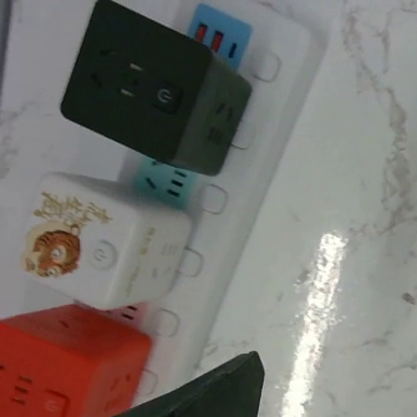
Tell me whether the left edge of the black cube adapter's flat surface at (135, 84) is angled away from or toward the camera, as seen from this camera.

away

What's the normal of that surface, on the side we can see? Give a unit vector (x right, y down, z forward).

(-0.36, -0.05, -0.93)

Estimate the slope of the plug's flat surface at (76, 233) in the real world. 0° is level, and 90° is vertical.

2 deg

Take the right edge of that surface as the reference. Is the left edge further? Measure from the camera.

yes

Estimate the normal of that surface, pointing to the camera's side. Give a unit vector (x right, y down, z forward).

(-0.38, -0.05, -0.92)

